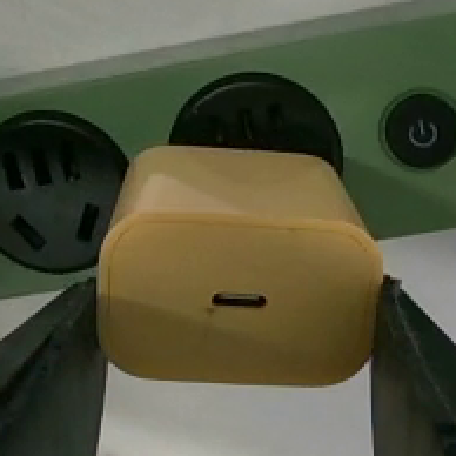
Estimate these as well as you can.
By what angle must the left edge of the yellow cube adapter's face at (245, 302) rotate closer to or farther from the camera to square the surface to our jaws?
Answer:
Turn it 2 degrees farther from the camera
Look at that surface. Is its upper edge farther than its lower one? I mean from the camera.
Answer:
No
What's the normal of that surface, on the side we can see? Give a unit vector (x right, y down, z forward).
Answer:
(-0.01, 0.36, -0.93)
